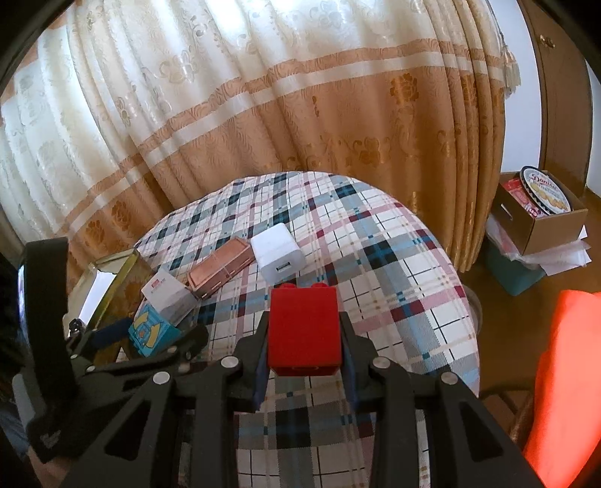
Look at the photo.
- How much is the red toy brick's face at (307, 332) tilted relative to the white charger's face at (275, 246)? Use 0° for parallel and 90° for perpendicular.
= 23°
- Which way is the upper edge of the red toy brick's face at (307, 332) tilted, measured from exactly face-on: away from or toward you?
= Away
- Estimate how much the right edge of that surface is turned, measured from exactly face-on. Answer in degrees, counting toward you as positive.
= 0
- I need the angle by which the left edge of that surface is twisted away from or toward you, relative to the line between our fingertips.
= Away by 1°
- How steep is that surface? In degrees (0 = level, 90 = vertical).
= 25°
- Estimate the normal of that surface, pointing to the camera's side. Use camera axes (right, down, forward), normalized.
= (-0.03, -0.58, -0.82)
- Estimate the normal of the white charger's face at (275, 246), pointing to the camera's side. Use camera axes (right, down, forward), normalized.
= (-0.33, -0.72, -0.61)
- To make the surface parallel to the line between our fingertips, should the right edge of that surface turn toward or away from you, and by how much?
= Turn it away from me by 19°
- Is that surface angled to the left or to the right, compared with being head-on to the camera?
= Left
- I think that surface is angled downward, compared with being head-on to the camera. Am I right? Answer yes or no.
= No
